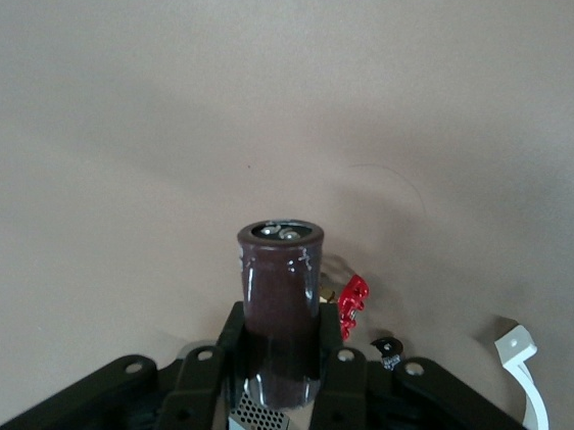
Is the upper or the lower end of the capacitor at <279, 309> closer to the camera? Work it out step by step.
Ends: upper <274, 220>; lower <285, 409>
Axis, lower to upper (right, down, forward): (-0.05, -0.97, -0.22)
Result: Upper.
